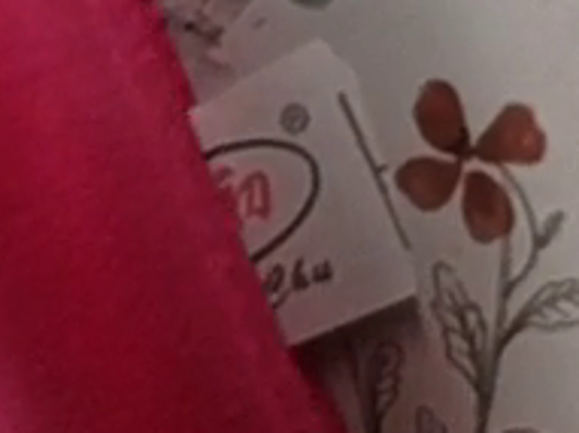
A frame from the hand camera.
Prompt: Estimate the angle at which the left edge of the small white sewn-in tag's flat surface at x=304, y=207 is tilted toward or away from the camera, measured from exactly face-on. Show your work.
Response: Normal (right, down, forward): x=-0.43, y=0.12, z=-0.89
Result: Away by 25°

